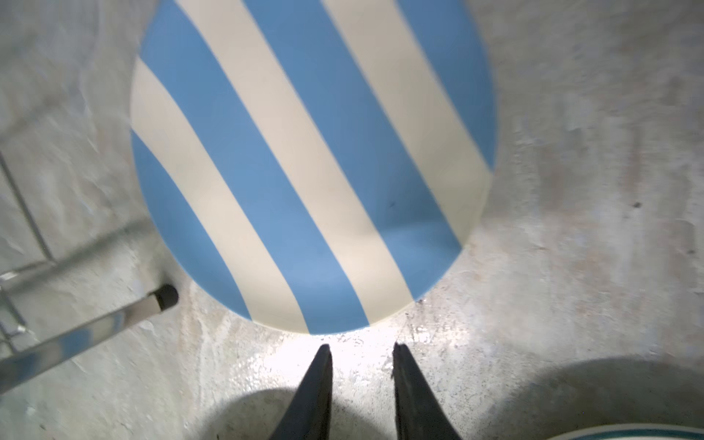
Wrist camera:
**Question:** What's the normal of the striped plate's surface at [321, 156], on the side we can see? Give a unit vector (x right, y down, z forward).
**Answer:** x=-0.17, y=0.16, z=-0.97

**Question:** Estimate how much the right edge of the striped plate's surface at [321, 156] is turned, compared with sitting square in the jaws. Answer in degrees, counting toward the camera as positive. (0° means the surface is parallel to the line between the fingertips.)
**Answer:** 8

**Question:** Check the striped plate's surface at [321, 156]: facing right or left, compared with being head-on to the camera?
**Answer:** Left

